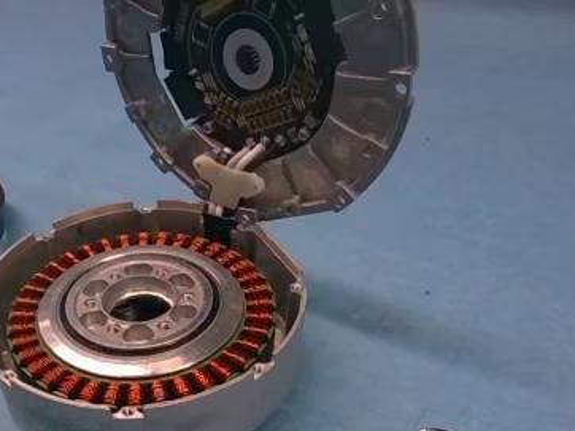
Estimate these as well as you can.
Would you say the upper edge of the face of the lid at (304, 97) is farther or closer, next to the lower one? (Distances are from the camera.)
Closer

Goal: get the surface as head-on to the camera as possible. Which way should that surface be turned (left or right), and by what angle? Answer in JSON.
{"turn": "right", "degrees": 28}

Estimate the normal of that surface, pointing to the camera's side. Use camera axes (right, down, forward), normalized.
x=-0.47, y=0.44, z=-0.77

